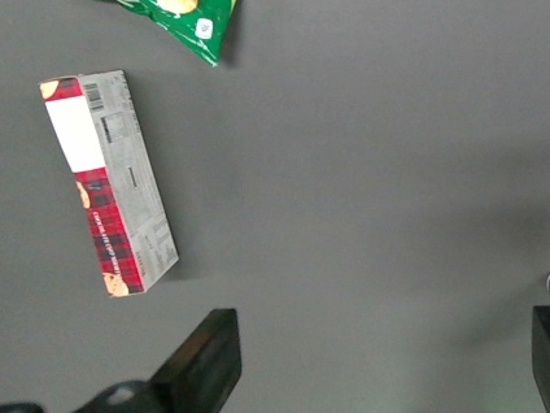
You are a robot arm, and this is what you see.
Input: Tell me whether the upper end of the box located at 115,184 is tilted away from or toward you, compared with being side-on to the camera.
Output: toward me
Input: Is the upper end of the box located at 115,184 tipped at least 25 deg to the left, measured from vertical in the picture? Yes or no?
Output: no
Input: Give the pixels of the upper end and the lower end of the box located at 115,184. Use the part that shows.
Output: 83,74 and 146,290
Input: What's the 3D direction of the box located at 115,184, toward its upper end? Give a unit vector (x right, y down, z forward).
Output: (-0.22, -0.94, -0.26)
